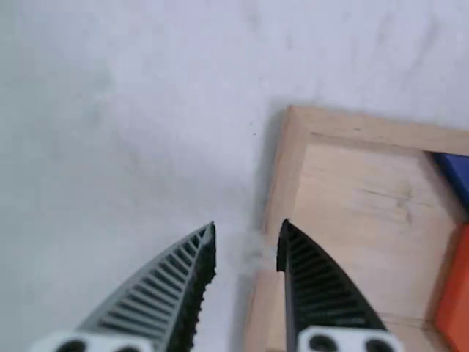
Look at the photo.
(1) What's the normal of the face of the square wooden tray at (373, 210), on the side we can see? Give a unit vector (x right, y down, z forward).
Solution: [-0.02, 0.18, -0.98]
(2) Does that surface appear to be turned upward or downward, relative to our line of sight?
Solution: Down.
